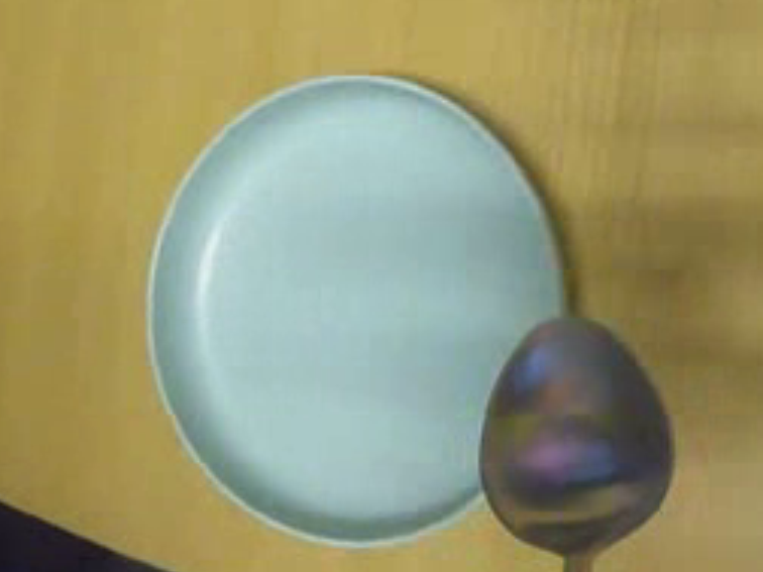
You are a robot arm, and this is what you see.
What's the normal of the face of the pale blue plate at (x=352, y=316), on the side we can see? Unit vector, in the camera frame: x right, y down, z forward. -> [-0.51, -0.03, -0.86]
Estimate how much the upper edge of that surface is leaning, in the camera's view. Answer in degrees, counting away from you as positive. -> 0
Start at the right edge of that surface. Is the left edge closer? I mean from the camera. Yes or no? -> no
